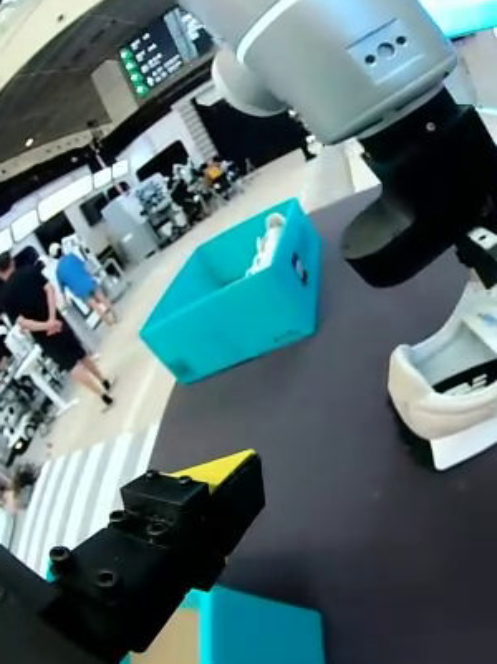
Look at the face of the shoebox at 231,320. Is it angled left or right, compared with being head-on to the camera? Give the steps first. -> Normal (right, down, forward): (-0.15, 0.63, -0.76)
Result: Left.
